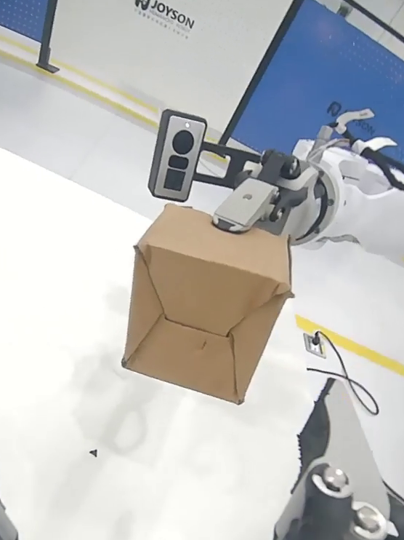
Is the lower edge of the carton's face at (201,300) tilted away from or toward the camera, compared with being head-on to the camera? away
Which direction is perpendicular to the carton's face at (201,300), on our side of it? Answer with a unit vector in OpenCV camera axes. x=-0.15, y=0.38, z=-0.91
